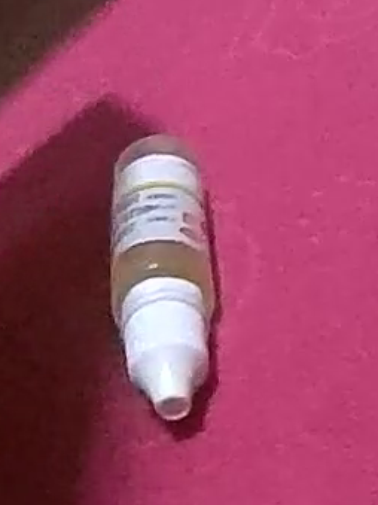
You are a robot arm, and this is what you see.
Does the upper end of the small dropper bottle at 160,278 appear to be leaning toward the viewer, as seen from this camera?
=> No.
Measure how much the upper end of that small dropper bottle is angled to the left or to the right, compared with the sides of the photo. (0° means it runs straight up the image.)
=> 3° left.
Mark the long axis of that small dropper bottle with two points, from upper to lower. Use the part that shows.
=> 157,134 and 174,420
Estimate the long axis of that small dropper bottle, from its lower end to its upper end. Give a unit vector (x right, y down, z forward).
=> [-0.07, -0.74, 0.66]
